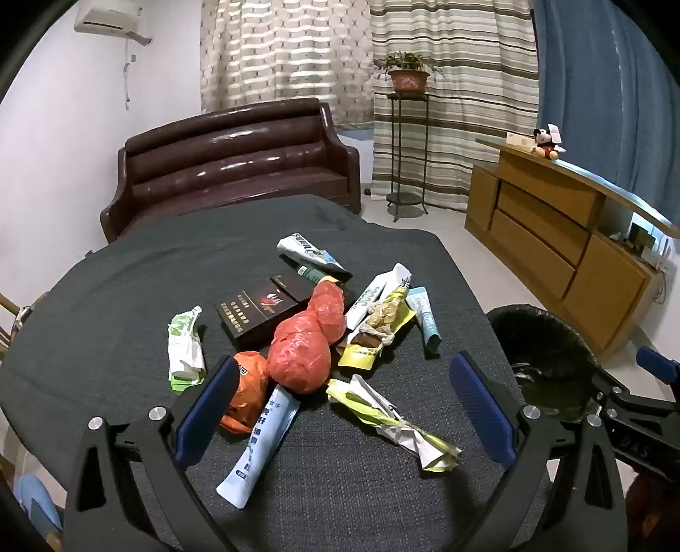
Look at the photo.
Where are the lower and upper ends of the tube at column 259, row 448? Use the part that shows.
column 230, row 504 and column 289, row 390
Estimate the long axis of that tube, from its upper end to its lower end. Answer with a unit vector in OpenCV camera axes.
(-0.31, 0.56, -0.77)
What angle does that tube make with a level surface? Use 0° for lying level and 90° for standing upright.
1°
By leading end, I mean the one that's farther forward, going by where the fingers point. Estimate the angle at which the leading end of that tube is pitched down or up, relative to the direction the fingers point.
23° up
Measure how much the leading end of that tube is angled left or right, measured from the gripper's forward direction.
19° right
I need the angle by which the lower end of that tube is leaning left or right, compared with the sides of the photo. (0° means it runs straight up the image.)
27° left
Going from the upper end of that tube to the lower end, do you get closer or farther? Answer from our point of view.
closer
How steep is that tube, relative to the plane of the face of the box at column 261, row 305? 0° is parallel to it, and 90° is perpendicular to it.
0°
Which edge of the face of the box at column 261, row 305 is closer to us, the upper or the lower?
lower
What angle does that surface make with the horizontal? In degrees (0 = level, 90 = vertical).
1°
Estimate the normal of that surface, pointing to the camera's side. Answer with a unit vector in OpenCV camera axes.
(-0.06, -0.81, -0.58)
